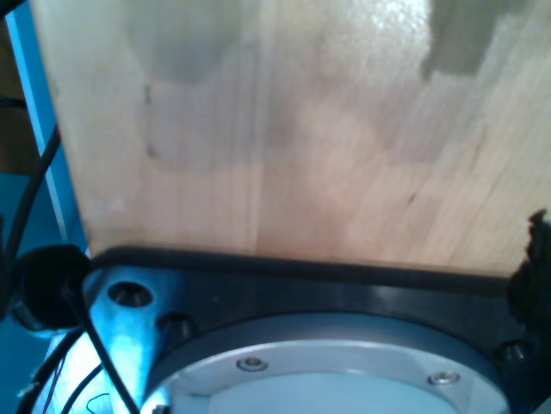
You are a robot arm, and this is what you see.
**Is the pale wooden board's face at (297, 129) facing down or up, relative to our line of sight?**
down

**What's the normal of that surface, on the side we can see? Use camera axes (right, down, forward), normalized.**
[-0.03, 0.68, -0.73]

